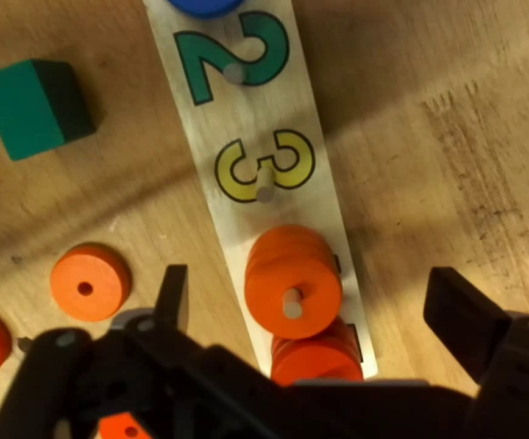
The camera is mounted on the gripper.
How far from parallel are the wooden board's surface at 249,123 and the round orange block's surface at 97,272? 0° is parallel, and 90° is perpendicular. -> 2 degrees.
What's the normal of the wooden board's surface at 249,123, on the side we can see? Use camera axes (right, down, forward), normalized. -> x=0.01, y=0.32, z=-0.95
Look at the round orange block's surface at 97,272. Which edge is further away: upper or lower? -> Lower.
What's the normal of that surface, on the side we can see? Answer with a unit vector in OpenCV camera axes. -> x=-0.01, y=0.29, z=-0.96
